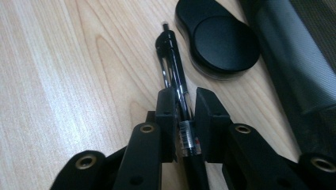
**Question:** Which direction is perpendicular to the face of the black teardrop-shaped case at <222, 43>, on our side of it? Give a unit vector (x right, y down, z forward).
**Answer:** x=0.09, y=-0.34, z=-0.94

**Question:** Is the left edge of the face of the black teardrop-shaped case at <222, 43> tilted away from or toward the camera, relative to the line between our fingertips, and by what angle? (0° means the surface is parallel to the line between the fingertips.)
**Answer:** 4° toward.

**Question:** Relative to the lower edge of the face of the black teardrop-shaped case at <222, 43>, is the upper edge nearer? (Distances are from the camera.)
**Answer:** Nope.

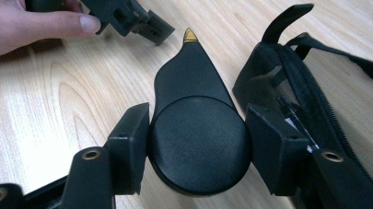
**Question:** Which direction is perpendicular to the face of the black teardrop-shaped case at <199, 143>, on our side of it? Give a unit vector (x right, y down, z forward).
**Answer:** x=0.05, y=-0.45, z=-0.89

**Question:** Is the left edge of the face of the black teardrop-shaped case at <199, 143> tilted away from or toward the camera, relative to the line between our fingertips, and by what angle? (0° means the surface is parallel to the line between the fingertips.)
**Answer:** 0°.

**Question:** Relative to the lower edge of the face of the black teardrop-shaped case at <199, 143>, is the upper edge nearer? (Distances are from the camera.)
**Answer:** Nope.

